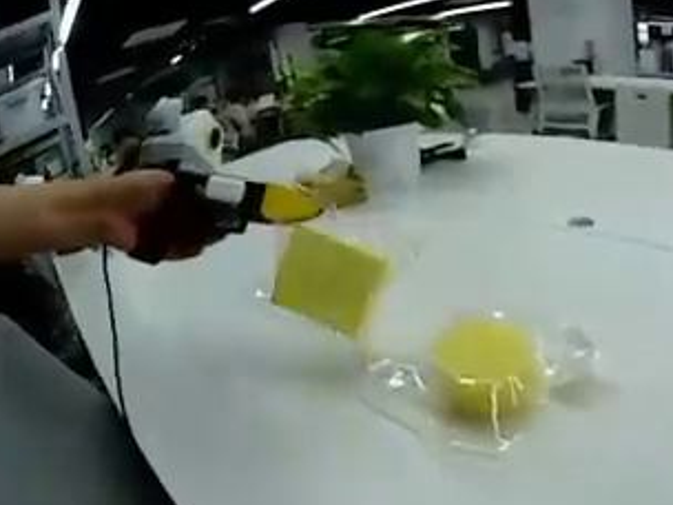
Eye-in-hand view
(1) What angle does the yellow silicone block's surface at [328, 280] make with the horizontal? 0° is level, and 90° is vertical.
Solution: 74 degrees
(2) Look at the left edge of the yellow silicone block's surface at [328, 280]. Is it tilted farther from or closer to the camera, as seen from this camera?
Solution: Farther from the camera
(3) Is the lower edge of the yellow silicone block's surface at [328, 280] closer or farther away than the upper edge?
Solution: Farther away
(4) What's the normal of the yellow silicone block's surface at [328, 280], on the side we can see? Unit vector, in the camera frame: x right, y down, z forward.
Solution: [-0.18, 0.12, -0.98]
